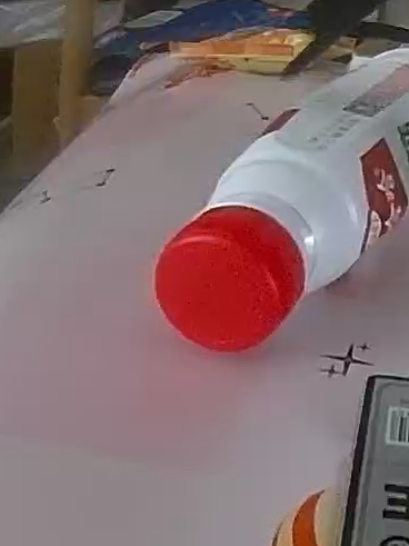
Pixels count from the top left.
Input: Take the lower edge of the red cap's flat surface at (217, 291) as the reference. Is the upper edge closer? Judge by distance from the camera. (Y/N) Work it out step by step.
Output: Normal (right, down, forward): [-0.41, 0.39, -0.82]
Result: Y
